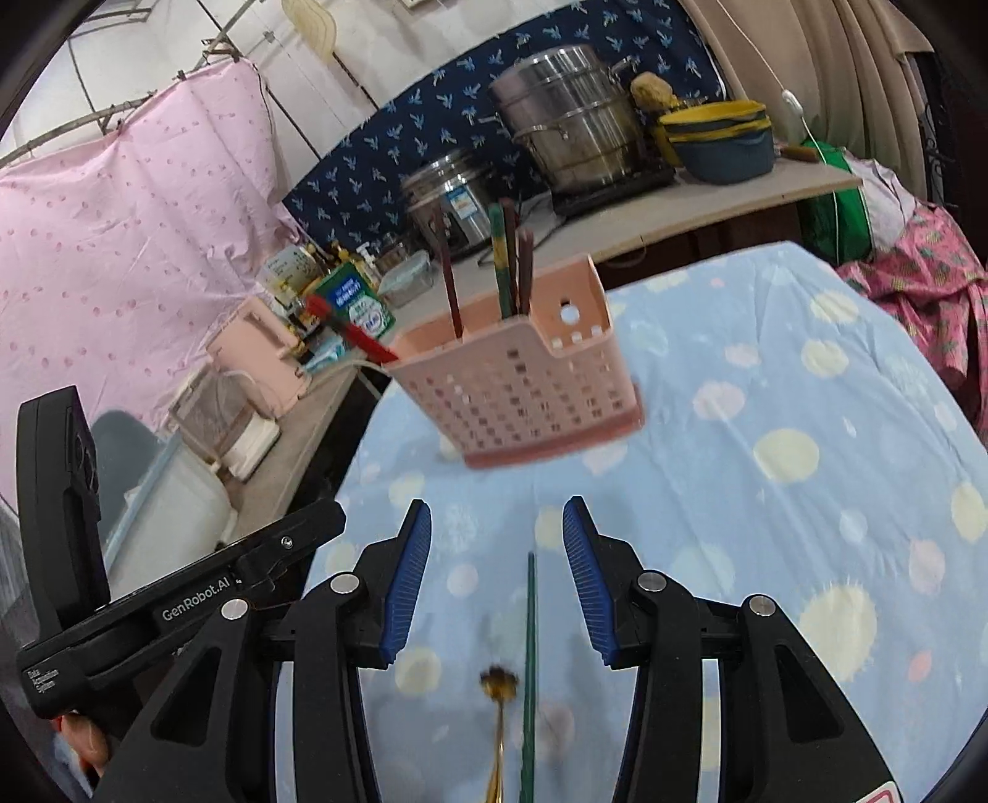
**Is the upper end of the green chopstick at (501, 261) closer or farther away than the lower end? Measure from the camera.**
Closer.

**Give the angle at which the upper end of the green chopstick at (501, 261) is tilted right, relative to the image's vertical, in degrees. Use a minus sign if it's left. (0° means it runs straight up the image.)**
-6

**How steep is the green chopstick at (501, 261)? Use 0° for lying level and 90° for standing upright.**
66°.

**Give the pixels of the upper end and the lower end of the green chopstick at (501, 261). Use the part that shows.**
(495, 203) and (507, 319)

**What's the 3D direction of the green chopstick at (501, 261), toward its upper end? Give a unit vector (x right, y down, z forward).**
[-0.10, -0.69, -0.72]

